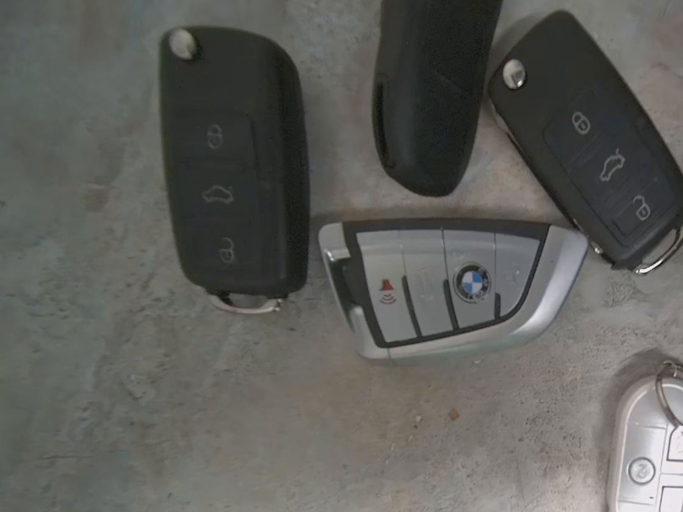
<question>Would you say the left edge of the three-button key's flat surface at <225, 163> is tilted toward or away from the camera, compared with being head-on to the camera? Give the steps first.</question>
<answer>Normal (right, down, forward): (-0.50, -0.06, -0.87)
Result: away</answer>
